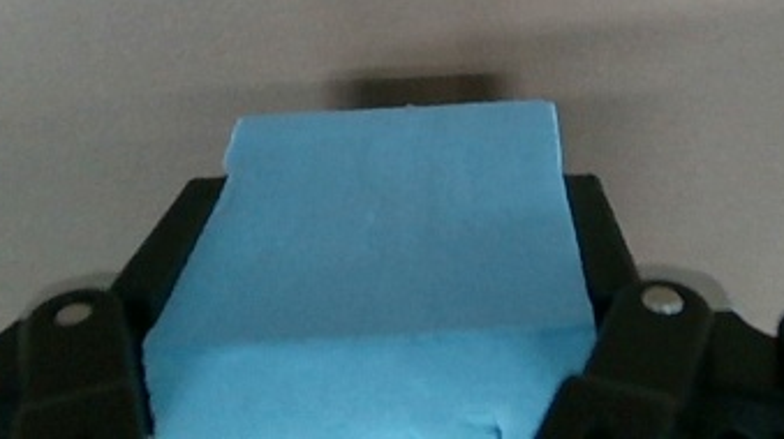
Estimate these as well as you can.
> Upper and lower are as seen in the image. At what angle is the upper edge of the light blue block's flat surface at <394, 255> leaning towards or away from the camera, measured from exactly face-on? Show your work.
Normal (right, down, forward): [-0.06, -0.80, -0.60]
Result: 51 deg away.
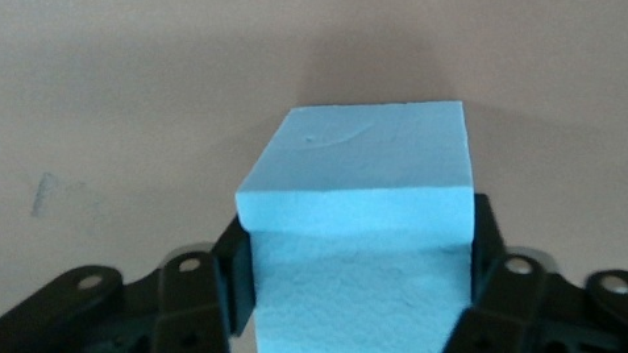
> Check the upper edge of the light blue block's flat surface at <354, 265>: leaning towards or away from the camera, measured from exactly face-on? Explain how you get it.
Normal (right, down, forward): [-0.17, 0.41, -0.89]
Result: Towards.
